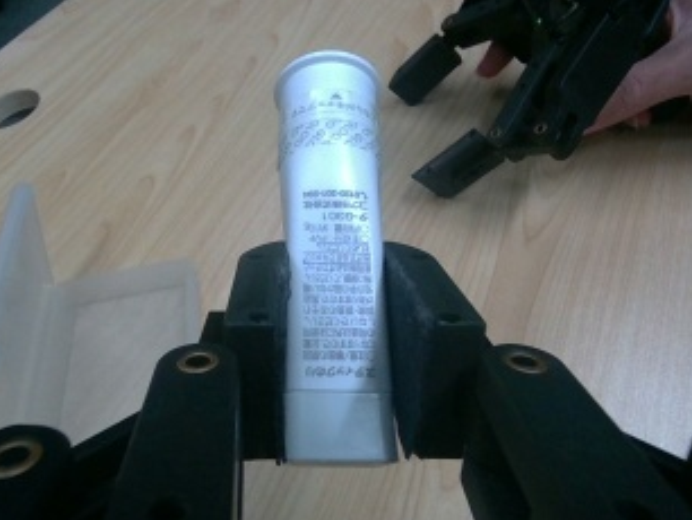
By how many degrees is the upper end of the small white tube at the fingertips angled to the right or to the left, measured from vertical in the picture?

Left by 2°

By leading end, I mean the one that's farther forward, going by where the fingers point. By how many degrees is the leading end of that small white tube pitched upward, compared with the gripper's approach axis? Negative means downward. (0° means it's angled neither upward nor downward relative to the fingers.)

48

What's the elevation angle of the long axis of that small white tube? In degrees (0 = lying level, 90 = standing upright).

11°

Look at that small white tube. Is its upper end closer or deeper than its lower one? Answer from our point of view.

Deeper

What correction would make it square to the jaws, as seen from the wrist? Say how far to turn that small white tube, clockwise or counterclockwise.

0°

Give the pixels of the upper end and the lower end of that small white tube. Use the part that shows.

(325, 51) and (338, 463)

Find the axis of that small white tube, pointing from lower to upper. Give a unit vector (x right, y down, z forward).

(-0.04, -0.91, 0.42)

